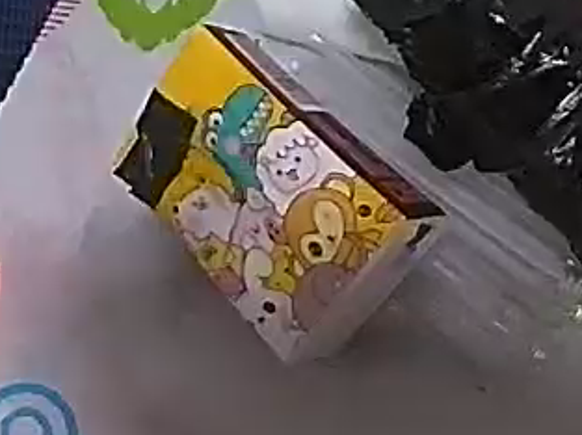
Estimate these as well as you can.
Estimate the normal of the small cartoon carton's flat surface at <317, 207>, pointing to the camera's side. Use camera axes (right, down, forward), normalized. (-0.60, 0.09, -0.80)
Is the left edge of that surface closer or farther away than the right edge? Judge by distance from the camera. farther away
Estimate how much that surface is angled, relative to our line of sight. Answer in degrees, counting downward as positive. 6
